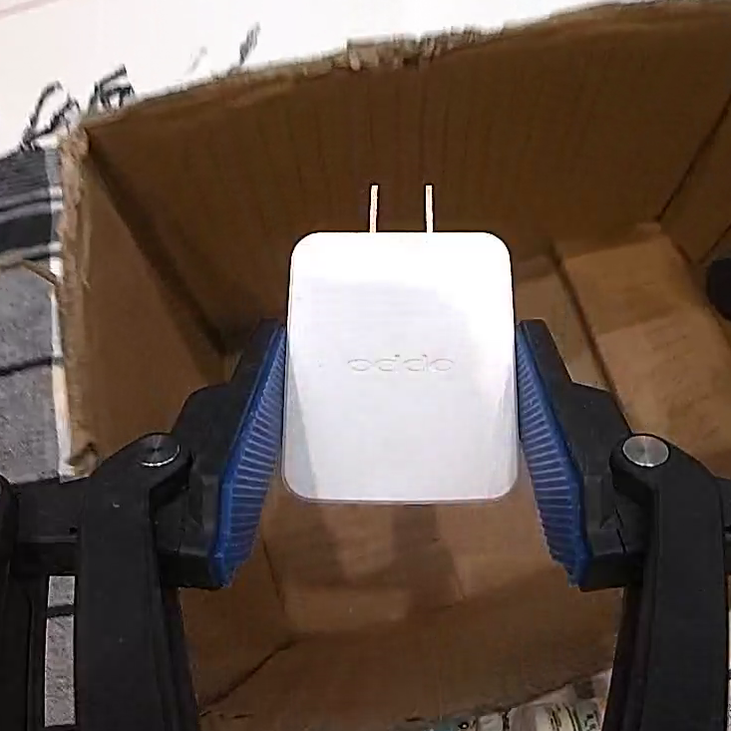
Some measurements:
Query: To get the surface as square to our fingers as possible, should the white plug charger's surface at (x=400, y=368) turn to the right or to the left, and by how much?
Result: 0°
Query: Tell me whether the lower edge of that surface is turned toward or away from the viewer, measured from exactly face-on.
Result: toward the viewer
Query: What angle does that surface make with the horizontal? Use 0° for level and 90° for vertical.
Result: 9°
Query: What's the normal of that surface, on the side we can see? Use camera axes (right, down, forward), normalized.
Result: x=-0.04, y=-0.15, z=-0.99
